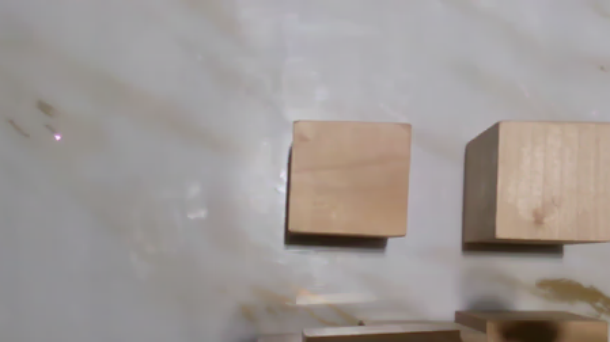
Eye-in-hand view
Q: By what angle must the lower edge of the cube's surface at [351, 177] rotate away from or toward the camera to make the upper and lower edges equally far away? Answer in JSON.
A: {"turn": "away", "degrees": 8}
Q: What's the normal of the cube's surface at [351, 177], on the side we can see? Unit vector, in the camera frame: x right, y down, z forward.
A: x=0.00, y=-0.15, z=-0.99
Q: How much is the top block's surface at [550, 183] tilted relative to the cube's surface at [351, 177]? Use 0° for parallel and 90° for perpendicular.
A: 0 deg
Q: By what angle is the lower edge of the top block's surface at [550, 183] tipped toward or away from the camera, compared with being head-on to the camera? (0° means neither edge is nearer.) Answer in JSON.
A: {"direction": "toward", "degrees": 8}
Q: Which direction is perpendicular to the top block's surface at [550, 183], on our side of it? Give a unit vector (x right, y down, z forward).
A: x=0.00, y=-0.16, z=-0.99
